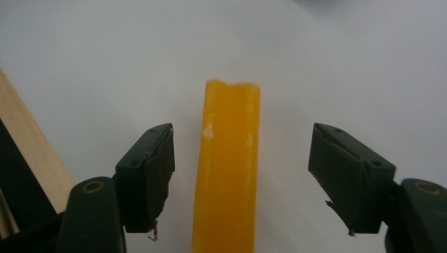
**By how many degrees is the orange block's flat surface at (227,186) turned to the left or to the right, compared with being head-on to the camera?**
right by 1°

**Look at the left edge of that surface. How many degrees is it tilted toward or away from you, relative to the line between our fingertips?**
away by 1°

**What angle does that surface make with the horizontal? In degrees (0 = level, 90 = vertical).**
1°

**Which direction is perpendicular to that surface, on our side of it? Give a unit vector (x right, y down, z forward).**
(0.00, -0.19, -0.98)

